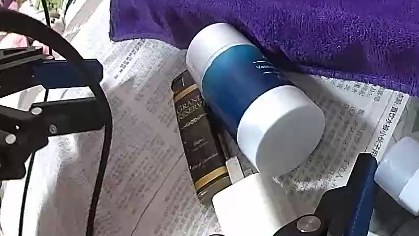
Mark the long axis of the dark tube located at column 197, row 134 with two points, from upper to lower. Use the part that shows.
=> column 180, row 64 and column 221, row 201
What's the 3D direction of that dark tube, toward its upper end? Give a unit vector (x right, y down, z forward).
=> x=-0.25, y=-0.72, z=0.64
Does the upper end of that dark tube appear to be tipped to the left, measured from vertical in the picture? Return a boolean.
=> True
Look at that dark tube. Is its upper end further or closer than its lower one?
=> Further
